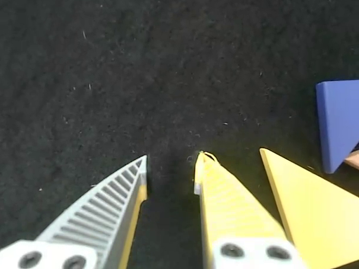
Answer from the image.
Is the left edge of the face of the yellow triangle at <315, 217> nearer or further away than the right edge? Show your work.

Normal (right, down, forward): (0.10, -0.03, -0.99)
Result: nearer

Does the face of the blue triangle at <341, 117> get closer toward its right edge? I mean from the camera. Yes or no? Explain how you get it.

Normal (right, down, forward): (0.08, -0.01, -1.00)
Result: no

